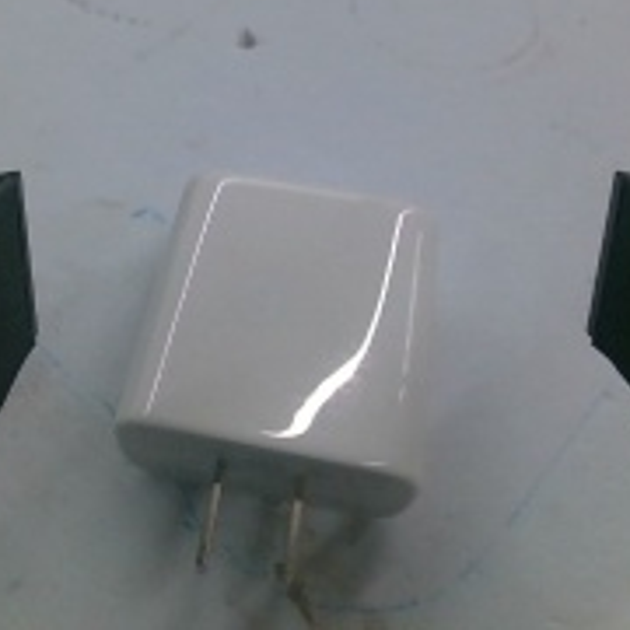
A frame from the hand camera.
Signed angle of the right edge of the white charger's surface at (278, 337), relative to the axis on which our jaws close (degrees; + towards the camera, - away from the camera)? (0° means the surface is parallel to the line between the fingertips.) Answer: -1
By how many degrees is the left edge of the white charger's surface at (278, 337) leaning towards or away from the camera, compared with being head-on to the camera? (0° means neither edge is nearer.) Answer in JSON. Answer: {"direction": "towards", "degrees": 4}
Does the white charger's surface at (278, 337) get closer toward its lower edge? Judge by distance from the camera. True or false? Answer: True
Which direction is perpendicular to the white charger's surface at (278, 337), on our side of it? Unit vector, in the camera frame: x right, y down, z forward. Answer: x=0.10, y=-0.45, z=-0.89
